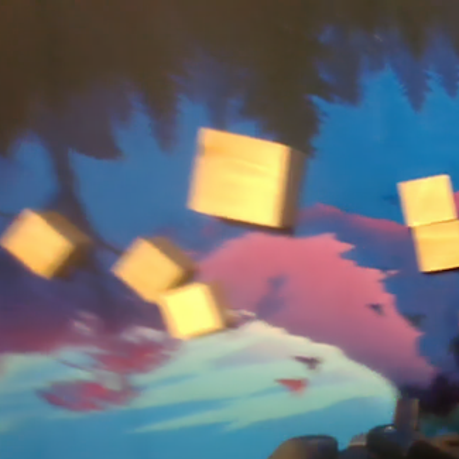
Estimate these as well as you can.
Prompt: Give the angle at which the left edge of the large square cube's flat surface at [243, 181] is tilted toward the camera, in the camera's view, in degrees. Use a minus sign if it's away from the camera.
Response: -17

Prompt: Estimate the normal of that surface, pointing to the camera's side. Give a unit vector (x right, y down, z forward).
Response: x=-0.31, y=0.07, z=-0.95

